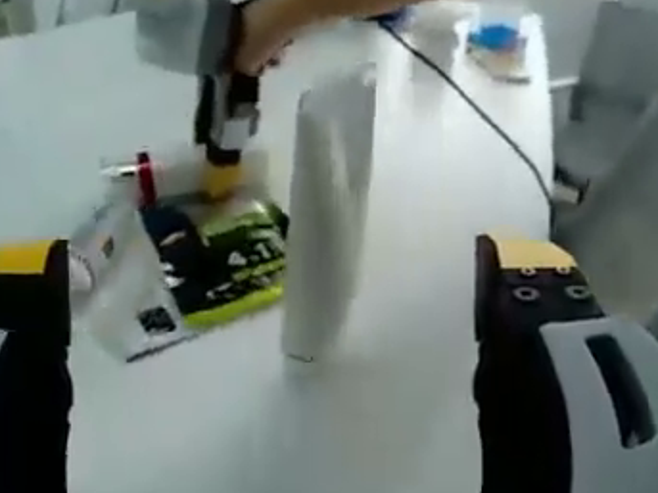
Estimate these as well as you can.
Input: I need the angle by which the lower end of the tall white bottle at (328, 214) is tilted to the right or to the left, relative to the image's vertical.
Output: 5° to the left
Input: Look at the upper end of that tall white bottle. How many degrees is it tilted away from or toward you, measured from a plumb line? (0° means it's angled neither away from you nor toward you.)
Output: 4° away from me
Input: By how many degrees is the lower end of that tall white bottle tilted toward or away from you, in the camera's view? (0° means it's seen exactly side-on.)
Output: 40° away from me
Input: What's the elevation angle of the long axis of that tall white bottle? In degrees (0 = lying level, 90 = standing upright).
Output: 86°
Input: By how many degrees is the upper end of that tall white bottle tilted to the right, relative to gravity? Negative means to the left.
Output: -2
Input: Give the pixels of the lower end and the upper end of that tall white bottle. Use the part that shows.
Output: (311, 361) and (338, 64)
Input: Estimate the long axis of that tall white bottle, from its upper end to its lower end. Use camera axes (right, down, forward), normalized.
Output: (-0.07, 0.78, 0.63)
